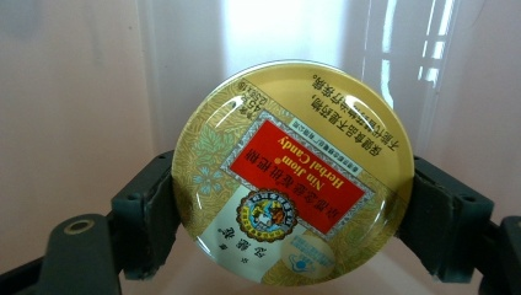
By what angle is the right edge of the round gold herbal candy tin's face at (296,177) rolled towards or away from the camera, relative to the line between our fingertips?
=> 2° towards.
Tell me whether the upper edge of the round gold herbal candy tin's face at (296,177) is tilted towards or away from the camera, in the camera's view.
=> Towards.
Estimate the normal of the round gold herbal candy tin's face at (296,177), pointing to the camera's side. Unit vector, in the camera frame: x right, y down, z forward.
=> [-0.03, 0.26, -0.96]
